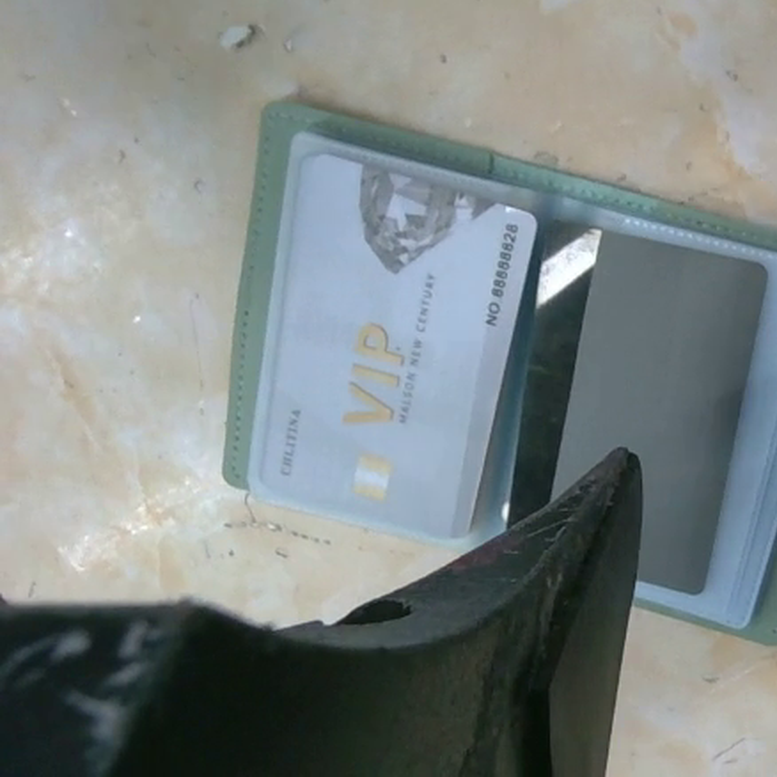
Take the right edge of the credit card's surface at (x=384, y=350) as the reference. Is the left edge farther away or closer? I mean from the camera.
farther away
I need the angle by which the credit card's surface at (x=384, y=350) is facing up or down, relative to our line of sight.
down by 13 degrees
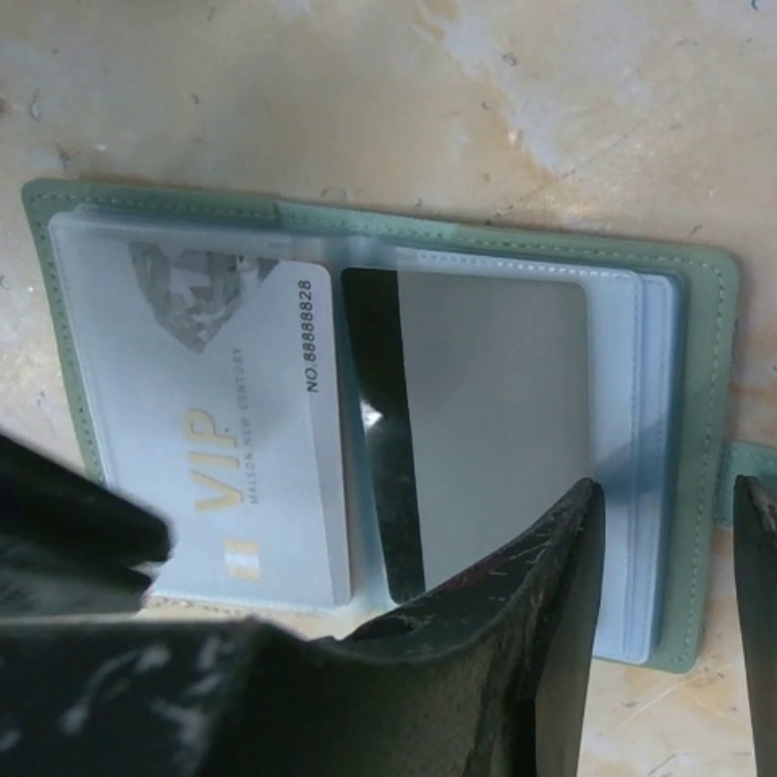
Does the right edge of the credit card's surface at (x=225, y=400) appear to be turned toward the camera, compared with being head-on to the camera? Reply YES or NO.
YES
